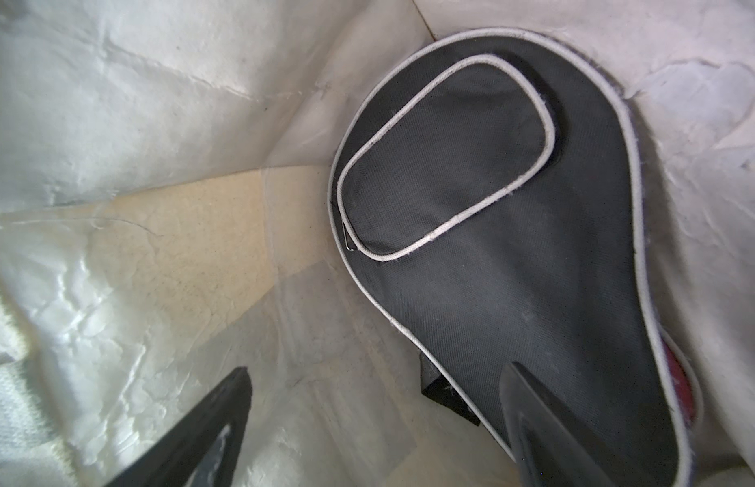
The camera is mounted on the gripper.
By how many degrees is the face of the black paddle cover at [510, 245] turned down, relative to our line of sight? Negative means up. 6
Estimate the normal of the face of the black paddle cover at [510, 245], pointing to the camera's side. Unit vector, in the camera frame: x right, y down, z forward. [-0.47, 0.09, -0.88]
